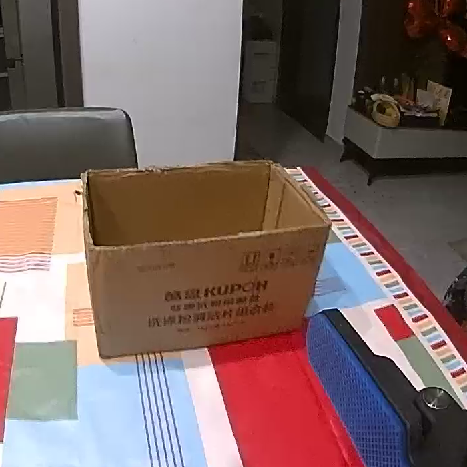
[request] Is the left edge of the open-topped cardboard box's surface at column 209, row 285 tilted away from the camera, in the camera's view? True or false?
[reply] false
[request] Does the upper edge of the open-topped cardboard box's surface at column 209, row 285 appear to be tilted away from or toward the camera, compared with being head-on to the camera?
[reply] toward the camera
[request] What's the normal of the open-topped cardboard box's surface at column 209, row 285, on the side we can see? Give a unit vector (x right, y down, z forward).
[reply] (0.30, 0.58, -0.76)
